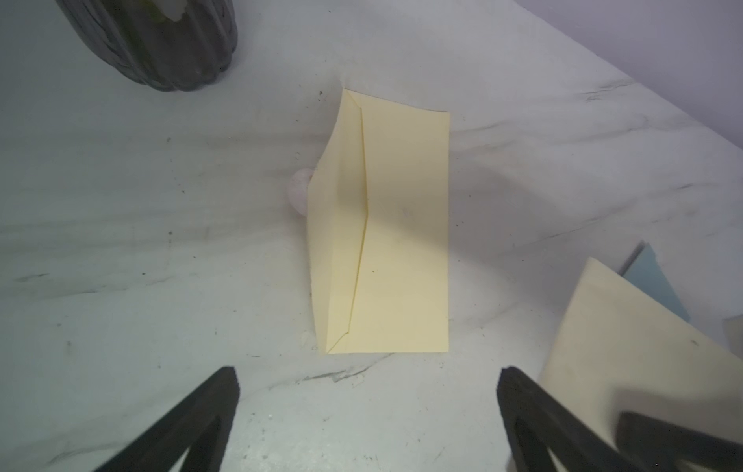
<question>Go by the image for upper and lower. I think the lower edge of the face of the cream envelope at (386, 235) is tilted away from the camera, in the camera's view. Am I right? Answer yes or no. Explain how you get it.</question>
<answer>Normal (right, down, forward): (0.27, -0.14, -0.95)
Result: no</answer>
